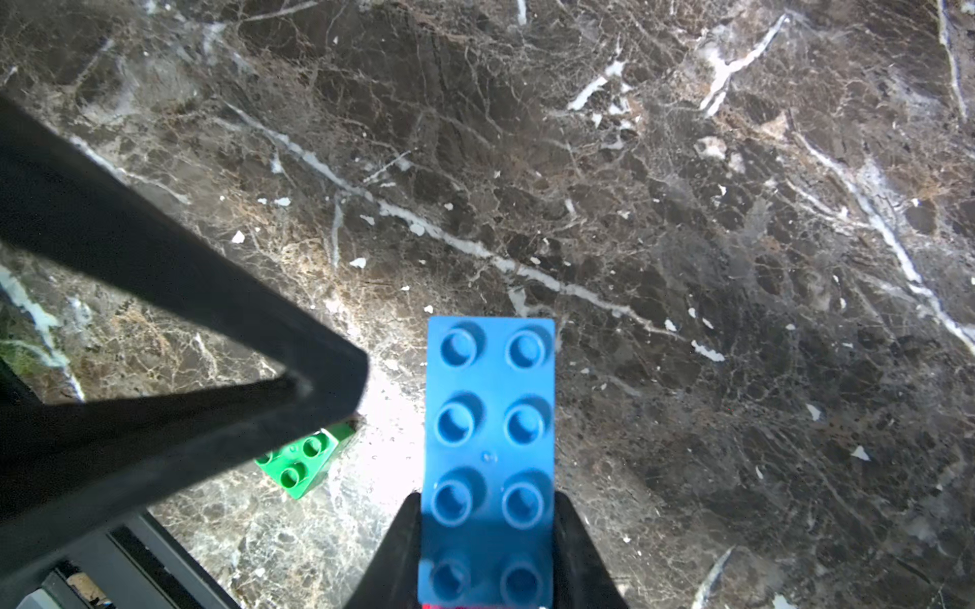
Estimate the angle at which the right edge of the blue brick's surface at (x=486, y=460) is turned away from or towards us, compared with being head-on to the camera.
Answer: towards us by 3°
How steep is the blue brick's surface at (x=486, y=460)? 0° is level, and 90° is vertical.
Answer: 2°
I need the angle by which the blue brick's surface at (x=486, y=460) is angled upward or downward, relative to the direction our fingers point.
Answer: upward by 33°
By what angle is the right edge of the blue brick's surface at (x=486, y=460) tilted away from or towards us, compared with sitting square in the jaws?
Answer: towards us by 3°
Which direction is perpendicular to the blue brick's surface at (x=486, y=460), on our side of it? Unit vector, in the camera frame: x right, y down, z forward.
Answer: [-0.05, -0.13, -0.99]
